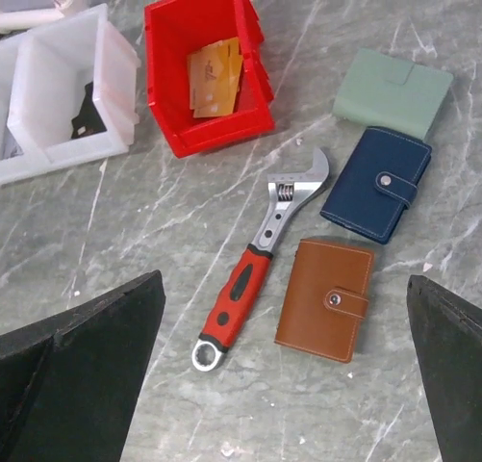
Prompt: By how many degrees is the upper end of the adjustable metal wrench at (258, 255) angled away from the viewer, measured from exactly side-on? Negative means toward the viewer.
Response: 4

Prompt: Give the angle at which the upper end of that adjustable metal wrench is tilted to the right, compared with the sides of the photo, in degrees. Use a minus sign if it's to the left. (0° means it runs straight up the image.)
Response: 27

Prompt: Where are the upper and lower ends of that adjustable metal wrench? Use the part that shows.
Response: (313, 145) and (201, 371)

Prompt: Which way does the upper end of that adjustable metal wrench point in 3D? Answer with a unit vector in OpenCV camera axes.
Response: (0.45, -0.89, 0.09)

